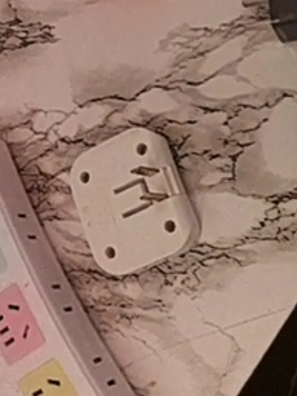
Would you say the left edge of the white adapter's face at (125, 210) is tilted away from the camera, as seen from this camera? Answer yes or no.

yes

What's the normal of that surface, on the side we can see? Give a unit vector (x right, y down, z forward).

(-0.44, -0.07, -0.89)

